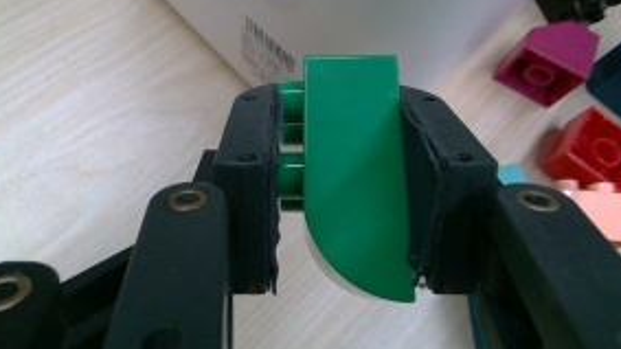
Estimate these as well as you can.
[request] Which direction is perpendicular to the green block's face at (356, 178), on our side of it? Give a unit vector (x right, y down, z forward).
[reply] (-0.04, -0.25, -0.97)
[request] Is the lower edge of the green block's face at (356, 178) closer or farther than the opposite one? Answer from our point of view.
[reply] Closer.
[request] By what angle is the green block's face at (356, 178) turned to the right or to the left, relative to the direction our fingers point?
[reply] 5 degrees to the left.
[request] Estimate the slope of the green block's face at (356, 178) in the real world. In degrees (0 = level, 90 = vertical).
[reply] 11 degrees.
